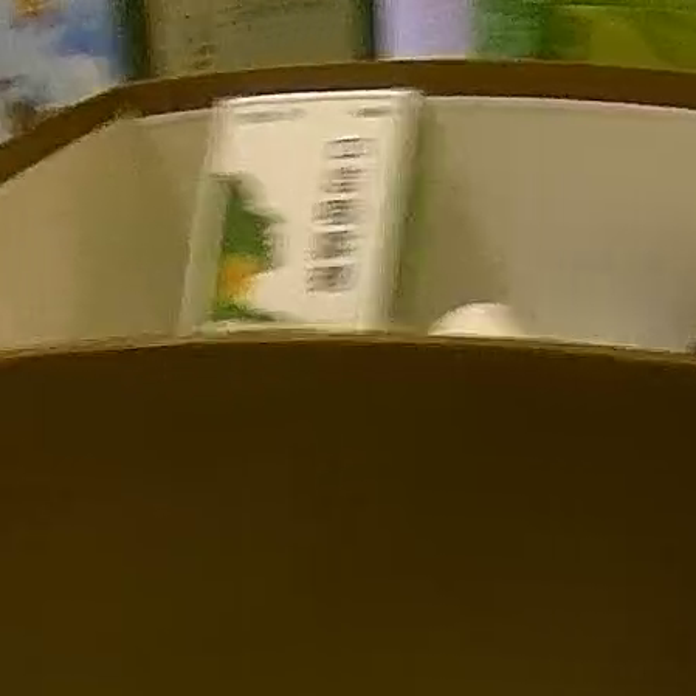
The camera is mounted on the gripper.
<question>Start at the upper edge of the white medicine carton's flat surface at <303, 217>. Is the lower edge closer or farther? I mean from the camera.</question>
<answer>closer</answer>
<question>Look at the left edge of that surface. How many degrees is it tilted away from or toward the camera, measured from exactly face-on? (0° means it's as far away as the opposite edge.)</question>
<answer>19° away from the camera</answer>
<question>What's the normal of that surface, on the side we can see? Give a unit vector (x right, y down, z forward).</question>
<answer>[-0.28, -0.20, -0.94]</answer>
